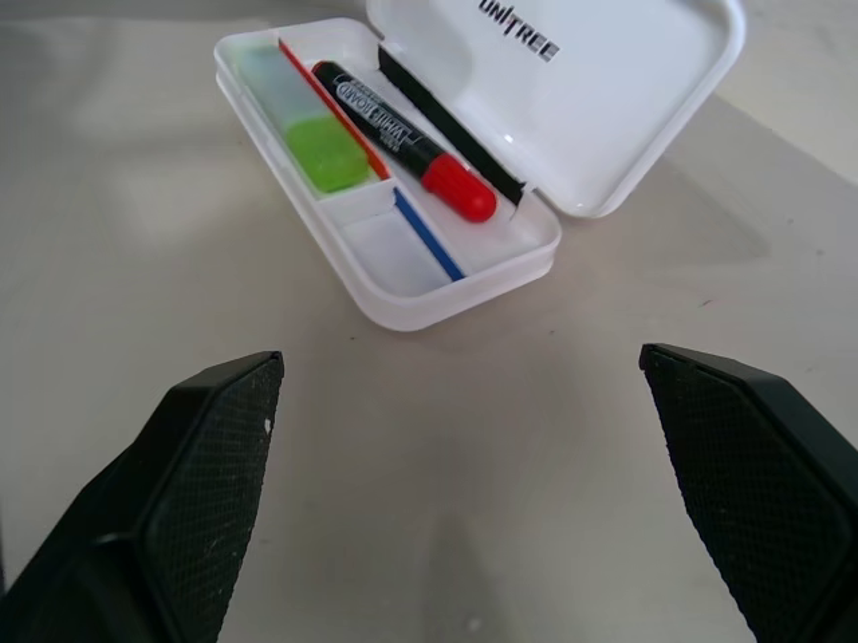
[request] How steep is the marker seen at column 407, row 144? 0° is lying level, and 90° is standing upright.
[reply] 3 deg
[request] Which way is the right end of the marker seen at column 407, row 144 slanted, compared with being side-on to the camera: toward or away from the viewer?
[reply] toward
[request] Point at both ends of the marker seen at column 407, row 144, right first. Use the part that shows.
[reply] column 491, row 216 and column 315, row 66
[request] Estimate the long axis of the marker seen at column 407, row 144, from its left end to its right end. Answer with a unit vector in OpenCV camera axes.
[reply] (0.66, 0.67, -0.33)
